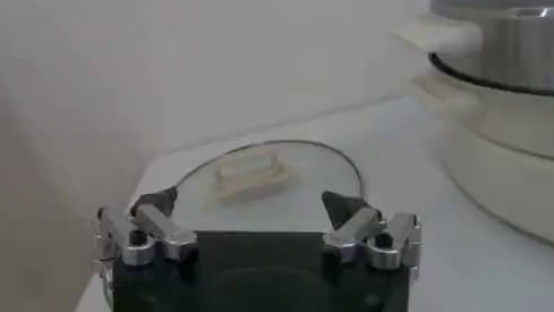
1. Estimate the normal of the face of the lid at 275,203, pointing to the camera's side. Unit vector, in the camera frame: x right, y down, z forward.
(-0.24, -0.82, -0.51)
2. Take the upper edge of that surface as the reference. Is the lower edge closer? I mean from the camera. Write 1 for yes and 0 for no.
1
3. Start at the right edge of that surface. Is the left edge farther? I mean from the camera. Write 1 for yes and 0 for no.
1
